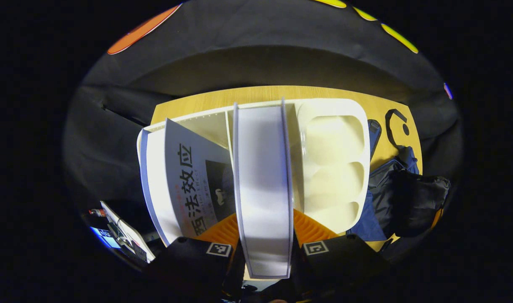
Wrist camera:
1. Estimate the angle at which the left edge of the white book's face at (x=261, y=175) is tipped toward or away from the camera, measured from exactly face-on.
1 degree away
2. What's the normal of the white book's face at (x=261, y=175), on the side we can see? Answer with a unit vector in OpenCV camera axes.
(-0.05, -0.19, -0.98)
